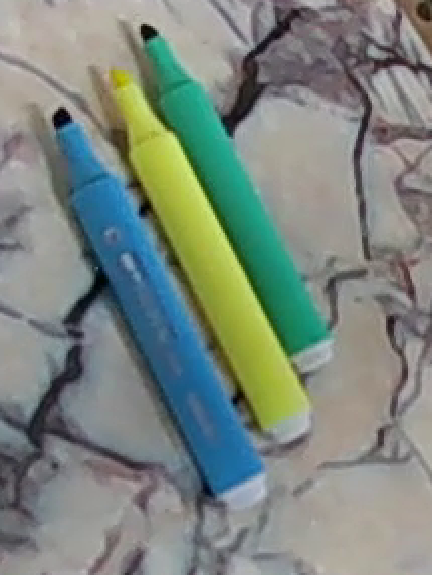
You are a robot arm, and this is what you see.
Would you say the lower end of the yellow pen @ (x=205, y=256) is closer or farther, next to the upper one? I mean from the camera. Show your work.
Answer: Ends: lower (x=297, y=440); upper (x=115, y=72)
Axis, upper to lower (right, down, forward): x=0.44, y=0.89, z=-0.14
Result: Closer.
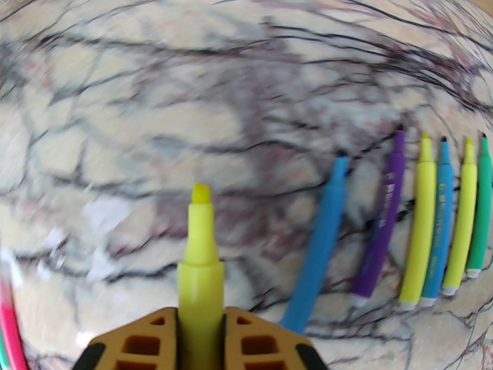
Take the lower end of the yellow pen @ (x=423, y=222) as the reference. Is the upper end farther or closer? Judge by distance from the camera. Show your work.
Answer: Ends: upper (x=424, y=133); lower (x=405, y=310)
Axis, lower to upper (right, down, forward): x=0.22, y=-0.95, z=0.23
Result: Farther.
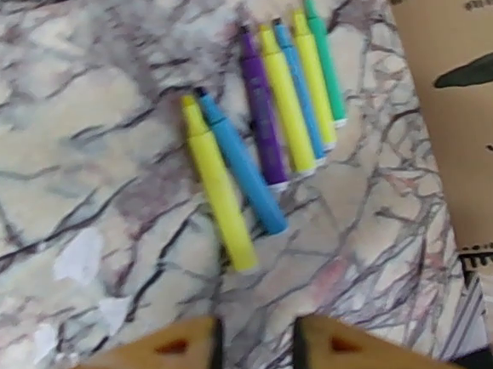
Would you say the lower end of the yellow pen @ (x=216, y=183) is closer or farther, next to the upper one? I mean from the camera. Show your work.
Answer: Ends: lower (x=248, y=270); upper (x=185, y=95)
Axis, upper to lower (right, down, forward): x=0.32, y=0.93, z=0.19
Result: Farther.
